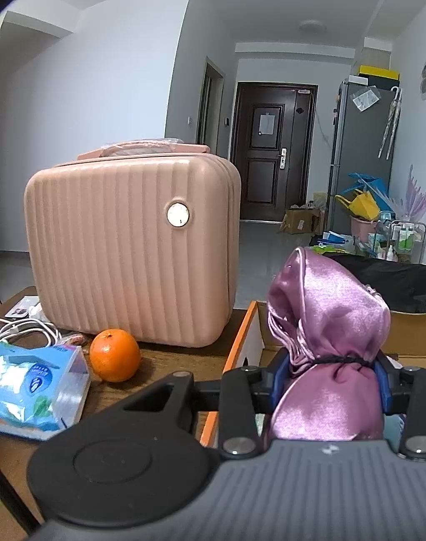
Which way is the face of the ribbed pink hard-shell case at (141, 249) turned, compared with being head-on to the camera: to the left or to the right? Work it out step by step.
Normal (right, down, forward): x=-0.23, y=0.34, z=-0.91
Result: left
